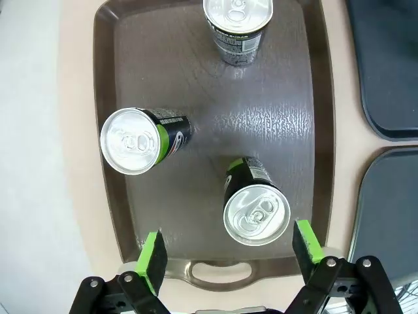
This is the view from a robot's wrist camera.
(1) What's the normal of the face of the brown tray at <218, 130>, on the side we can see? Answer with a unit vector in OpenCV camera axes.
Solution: [-0.10, 0.19, -0.98]
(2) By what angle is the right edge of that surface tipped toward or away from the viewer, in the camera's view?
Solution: toward the viewer by 4 degrees
